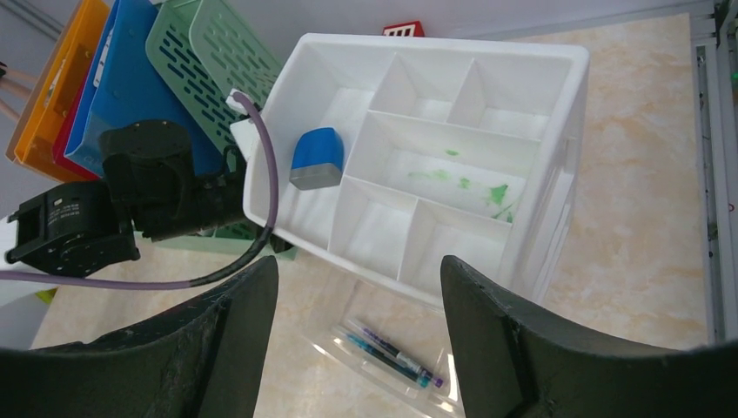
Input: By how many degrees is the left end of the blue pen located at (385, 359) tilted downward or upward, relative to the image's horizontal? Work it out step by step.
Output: Ends: left (346, 334); right (427, 385)
Result: 32 degrees up
